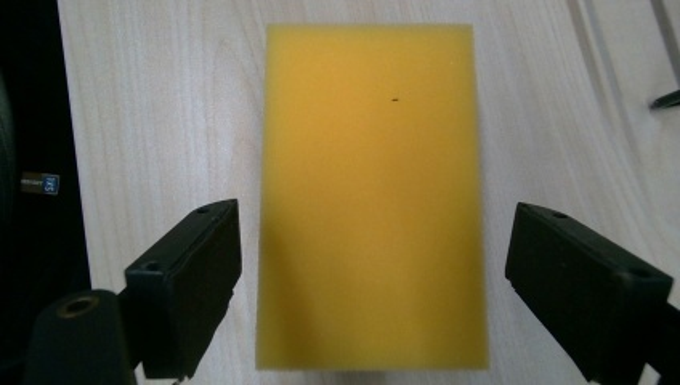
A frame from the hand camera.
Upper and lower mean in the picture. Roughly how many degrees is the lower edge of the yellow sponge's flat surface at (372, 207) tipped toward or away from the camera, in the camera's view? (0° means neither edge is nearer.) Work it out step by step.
Normal (right, down, forward): (-0.02, -0.11, -0.99)
Result: 4 degrees toward the camera
